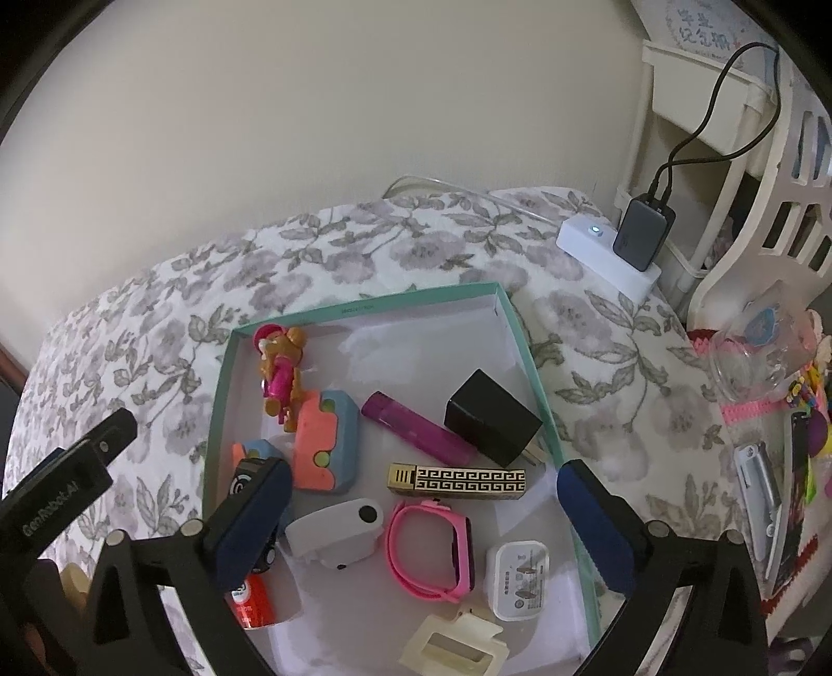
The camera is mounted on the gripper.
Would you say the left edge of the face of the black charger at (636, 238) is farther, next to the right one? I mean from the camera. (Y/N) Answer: Y
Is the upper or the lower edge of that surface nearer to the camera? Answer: The upper edge.
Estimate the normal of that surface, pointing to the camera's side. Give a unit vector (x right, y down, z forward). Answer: x=-0.74, y=0.56, z=-0.36
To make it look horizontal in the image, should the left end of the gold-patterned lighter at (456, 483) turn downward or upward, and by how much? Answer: Turn it 3 degrees downward.
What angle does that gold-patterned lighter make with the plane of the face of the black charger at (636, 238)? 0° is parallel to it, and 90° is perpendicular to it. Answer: 42 degrees.
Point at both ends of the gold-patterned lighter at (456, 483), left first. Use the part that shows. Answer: (387, 478) and (525, 485)
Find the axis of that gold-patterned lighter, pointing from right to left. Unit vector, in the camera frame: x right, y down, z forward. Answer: x=-0.99, y=-0.03, z=0.13
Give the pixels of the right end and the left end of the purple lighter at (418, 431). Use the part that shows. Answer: (471, 462) and (366, 399)
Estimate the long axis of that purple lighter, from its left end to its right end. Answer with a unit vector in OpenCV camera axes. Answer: x=0.83, y=0.41, z=-0.38
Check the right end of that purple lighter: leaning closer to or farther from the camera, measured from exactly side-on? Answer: Closer to the camera.
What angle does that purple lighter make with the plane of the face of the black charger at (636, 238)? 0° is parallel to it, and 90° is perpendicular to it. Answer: 14 degrees.
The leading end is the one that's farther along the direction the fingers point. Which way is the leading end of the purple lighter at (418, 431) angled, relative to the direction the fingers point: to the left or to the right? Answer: To the left.
